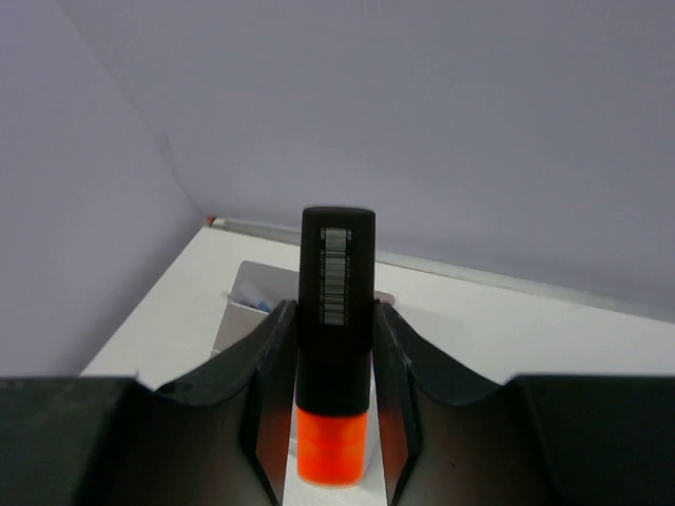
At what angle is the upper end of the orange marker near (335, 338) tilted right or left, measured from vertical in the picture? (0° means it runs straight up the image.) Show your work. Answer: Ends: upper (339, 207); lower (330, 486)
Result: Right by 2°.
